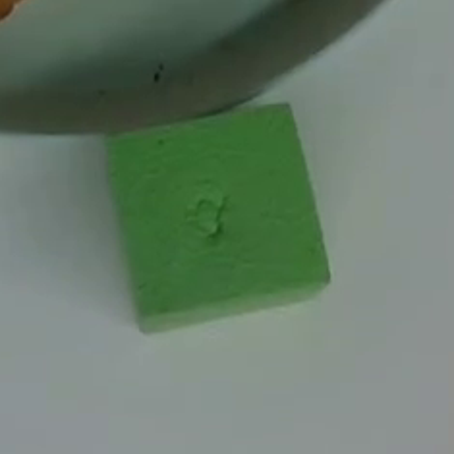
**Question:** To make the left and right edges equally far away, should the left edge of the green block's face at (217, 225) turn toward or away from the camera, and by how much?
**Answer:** Turn it 4 degrees away from the camera

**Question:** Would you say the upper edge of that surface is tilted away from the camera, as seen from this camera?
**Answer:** Yes

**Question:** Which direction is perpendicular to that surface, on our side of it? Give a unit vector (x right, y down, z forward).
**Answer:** [0.07, -0.16, -0.98]

